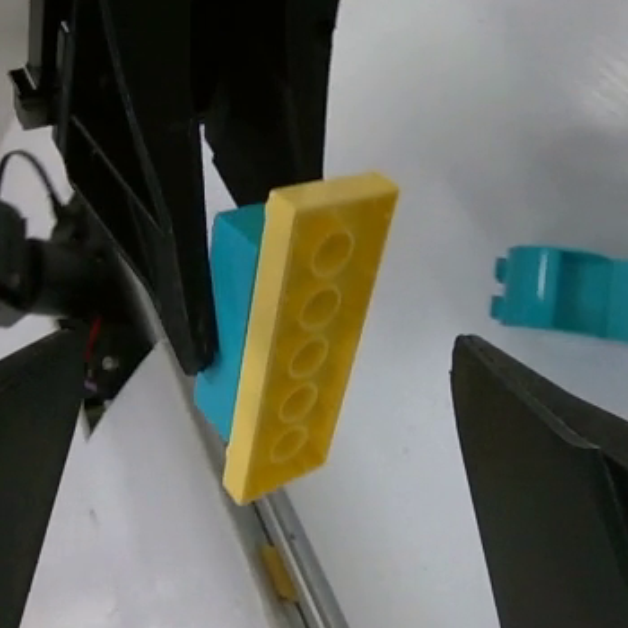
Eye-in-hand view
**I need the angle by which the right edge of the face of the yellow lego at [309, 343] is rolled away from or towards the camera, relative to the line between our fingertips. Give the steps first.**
Normal (right, down, forward): (0.53, 0.54, -0.66)
Line between the fingertips: (1.00, 0.00, 0.02)
Result: away by 31°

